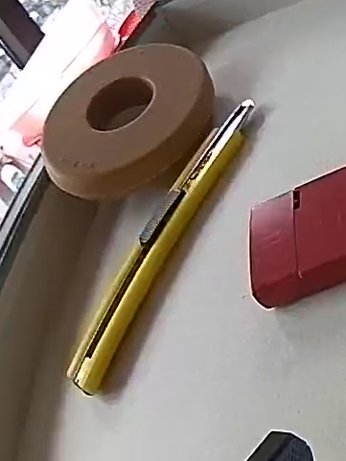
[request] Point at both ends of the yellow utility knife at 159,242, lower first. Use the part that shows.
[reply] 80,391 and 255,104
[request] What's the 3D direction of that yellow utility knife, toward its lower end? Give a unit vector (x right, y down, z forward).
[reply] (-0.55, 0.81, -0.20)
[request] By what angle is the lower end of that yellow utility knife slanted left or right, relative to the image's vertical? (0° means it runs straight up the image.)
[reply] Left by 31 degrees
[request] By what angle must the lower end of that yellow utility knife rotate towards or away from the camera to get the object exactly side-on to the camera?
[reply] Turn it away from the camera by 10 degrees
